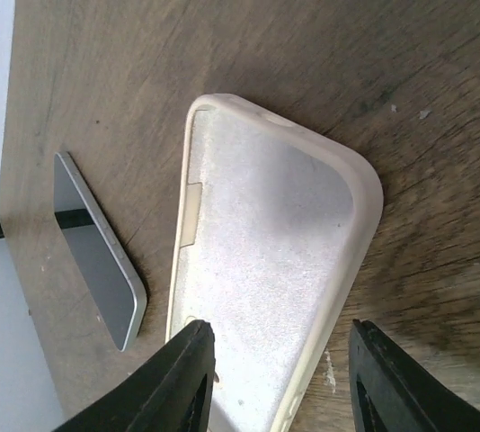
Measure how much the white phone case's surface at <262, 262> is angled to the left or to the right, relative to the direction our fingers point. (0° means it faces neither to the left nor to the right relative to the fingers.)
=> To the left by 42 degrees.
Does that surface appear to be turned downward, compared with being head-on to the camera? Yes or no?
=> Yes.
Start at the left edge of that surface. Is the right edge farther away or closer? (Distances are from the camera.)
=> Closer.
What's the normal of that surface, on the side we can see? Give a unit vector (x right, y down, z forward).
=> (-0.75, 0.21, -0.63)
